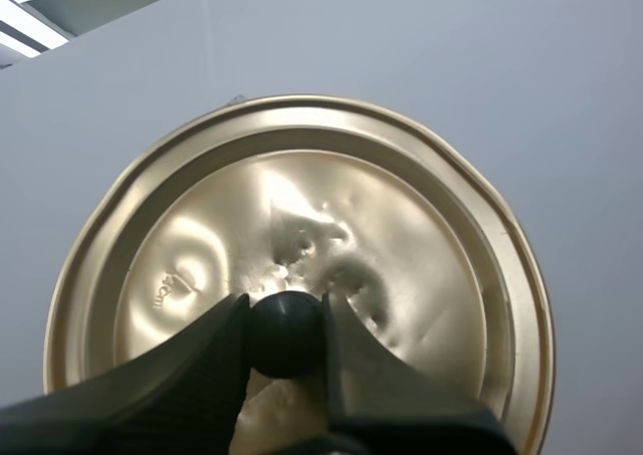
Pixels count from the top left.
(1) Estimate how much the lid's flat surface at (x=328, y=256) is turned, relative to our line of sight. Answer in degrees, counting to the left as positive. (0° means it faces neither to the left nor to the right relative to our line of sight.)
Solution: 2
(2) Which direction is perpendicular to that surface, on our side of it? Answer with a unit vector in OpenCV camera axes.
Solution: [-0.05, -0.15, -0.99]
